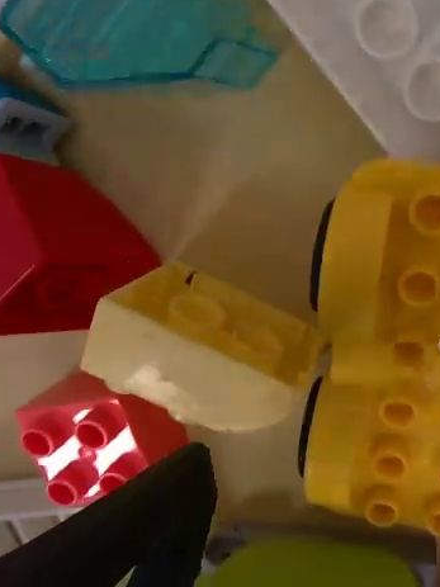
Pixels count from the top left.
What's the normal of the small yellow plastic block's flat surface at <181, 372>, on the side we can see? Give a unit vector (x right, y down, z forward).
x=-0.39, y=0.26, z=-0.88
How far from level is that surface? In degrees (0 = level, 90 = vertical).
3 deg.
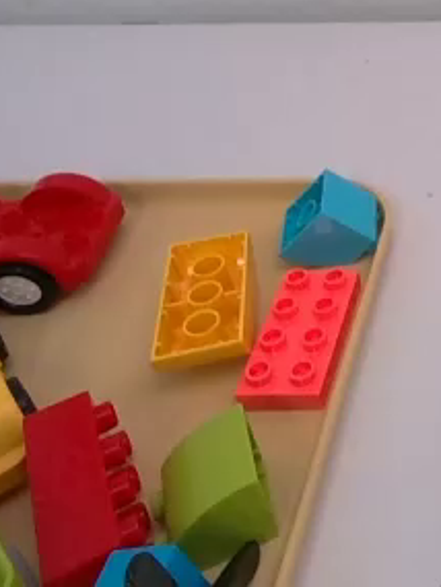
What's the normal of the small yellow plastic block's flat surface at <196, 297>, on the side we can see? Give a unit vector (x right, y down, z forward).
x=-0.28, y=-0.67, z=-0.68
